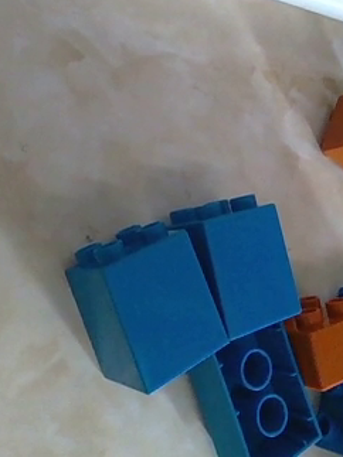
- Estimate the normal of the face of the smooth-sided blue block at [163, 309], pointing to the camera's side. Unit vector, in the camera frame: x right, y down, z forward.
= (0.48, -0.08, -0.87)
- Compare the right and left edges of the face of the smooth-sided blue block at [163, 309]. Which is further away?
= right
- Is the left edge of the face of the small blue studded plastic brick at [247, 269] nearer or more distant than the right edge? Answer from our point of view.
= nearer
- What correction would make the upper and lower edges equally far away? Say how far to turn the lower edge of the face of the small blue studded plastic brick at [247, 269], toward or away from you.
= turn it 3 degrees away from me
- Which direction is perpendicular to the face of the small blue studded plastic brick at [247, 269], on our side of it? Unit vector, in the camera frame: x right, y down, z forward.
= (0.50, -0.09, -0.86)
